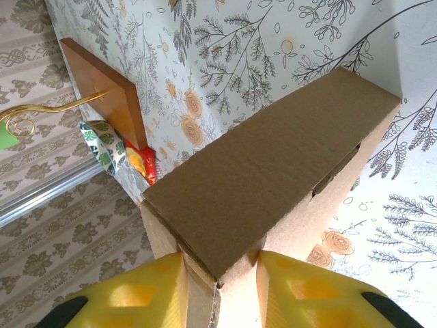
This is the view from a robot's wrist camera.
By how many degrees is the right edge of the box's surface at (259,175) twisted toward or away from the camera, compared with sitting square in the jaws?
4 degrees away
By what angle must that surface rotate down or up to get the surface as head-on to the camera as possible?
turn it 38 degrees down
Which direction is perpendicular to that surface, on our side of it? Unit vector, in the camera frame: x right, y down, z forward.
x=0.05, y=-0.64, z=-0.77
